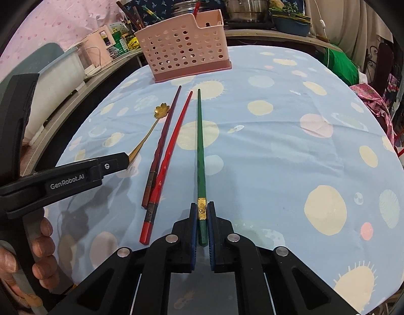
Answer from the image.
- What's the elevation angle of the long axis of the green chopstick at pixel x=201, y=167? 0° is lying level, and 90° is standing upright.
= 3 degrees
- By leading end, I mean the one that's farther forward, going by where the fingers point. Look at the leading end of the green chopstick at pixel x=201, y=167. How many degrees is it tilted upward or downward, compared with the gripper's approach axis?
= upward by 38 degrees
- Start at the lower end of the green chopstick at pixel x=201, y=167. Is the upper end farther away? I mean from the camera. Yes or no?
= yes
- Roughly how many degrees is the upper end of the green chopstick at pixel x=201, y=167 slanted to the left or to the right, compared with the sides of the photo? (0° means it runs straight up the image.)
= to the left by 2 degrees
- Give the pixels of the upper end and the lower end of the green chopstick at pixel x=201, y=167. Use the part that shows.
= x=198, y=88 and x=203, y=247
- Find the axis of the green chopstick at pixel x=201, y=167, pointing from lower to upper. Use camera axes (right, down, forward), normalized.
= (-0.03, -0.75, 0.66)
